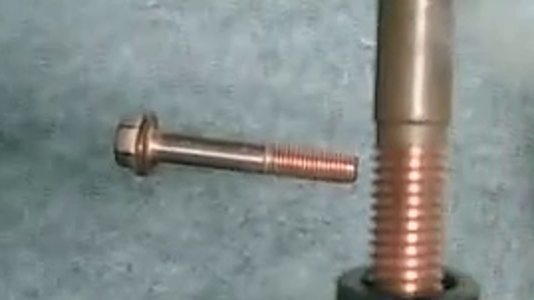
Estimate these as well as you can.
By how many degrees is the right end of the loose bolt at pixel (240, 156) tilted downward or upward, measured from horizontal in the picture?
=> 7 degrees down
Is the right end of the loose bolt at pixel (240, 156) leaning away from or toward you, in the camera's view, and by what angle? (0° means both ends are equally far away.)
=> 3 degrees toward
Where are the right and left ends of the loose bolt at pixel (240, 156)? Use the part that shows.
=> (358, 170) and (113, 141)
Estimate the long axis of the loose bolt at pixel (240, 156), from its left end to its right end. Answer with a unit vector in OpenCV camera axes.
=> (0.99, 0.12, -0.03)
